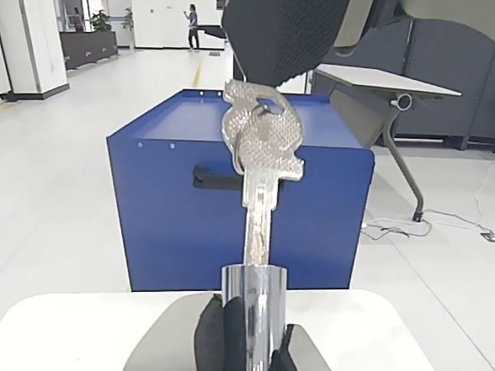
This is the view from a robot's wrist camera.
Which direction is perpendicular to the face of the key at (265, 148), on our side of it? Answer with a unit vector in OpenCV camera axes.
(0.10, -0.41, -0.91)
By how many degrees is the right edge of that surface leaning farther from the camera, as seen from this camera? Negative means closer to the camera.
9
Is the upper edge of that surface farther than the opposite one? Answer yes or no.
Yes.
